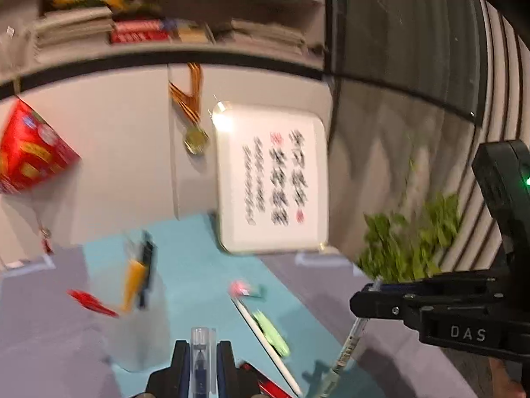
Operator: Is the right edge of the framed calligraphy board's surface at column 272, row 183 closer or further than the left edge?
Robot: further
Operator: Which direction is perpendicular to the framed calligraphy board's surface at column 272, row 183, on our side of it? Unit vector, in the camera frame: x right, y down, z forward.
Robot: x=0.32, y=-0.01, z=-0.95
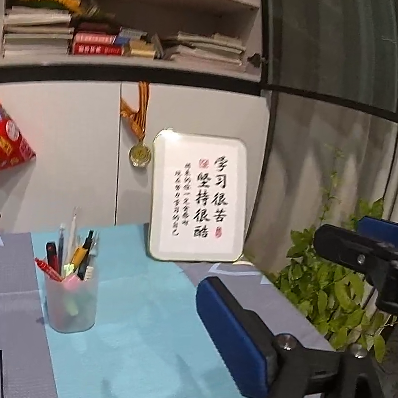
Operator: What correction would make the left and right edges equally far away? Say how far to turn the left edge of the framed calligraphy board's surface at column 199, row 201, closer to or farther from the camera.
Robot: turn it 16° farther from the camera
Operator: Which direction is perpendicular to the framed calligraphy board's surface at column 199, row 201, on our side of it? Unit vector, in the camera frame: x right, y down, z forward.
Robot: x=0.27, y=-0.04, z=-0.96
